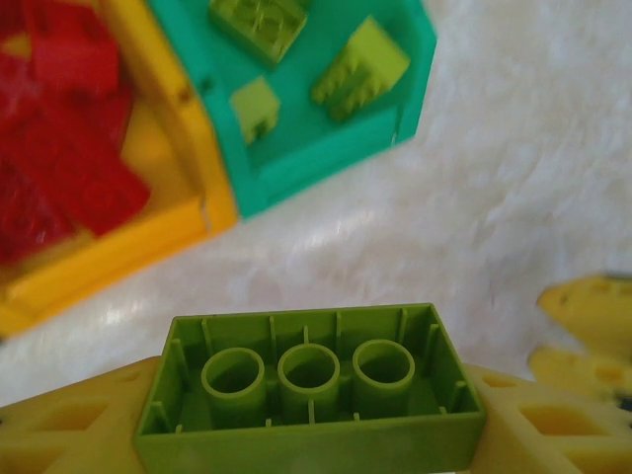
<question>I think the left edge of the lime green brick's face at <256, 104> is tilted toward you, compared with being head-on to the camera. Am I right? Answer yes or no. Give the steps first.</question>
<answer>Normal (right, down, forward): (0.35, -0.04, -0.94)
Result: yes</answer>
